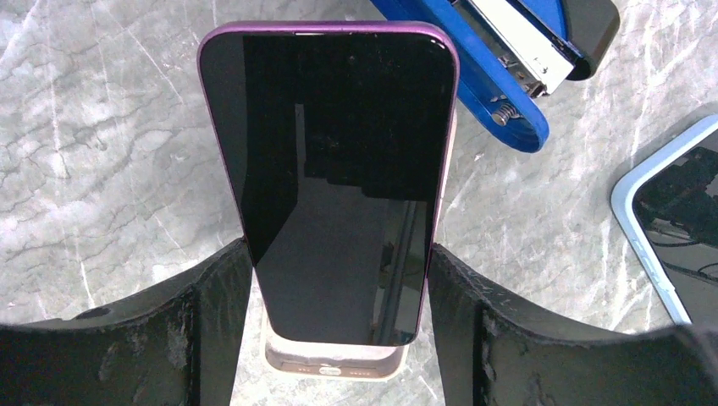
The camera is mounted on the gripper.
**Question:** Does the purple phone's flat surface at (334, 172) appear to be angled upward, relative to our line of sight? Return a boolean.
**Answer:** False

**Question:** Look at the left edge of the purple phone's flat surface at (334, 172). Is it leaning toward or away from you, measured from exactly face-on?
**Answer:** Away from me.

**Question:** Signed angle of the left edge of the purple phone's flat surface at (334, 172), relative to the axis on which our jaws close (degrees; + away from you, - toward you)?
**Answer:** 5

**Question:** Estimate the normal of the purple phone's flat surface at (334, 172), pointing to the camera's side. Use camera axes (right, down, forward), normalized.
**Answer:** (-0.09, 0.61, -0.79)

